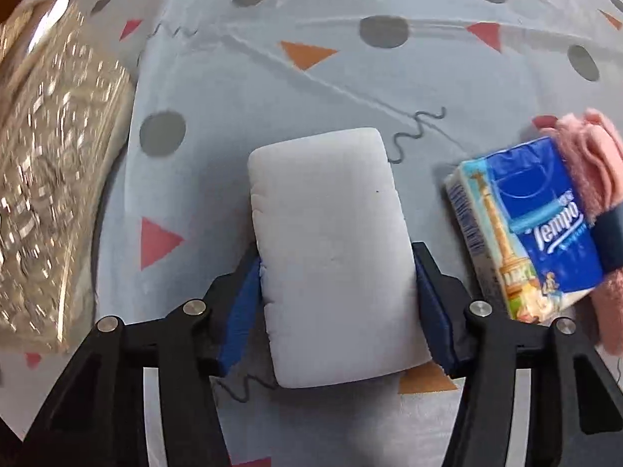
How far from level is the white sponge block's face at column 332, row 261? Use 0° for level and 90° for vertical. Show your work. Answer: Normal (right, down, forward): (-0.14, -0.20, -0.97)
Up: (-0.14, -0.17, -0.98)
Result: 2 degrees
